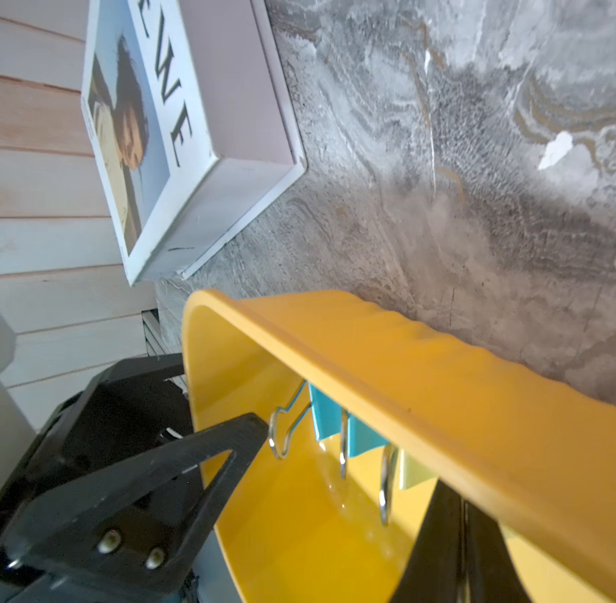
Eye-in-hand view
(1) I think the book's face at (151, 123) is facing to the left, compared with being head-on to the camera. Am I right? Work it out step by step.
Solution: Normal (right, down, forward): [-0.87, 0.18, -0.45]
Result: yes
